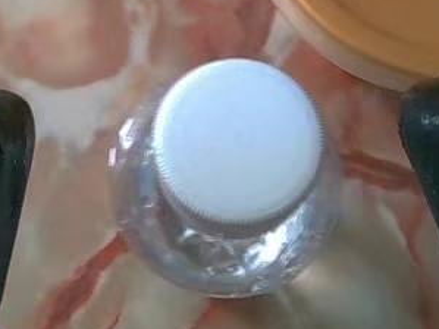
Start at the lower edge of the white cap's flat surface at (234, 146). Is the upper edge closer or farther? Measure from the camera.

farther

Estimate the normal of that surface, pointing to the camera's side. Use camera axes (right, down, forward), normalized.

x=-0.01, y=-0.19, z=-0.98

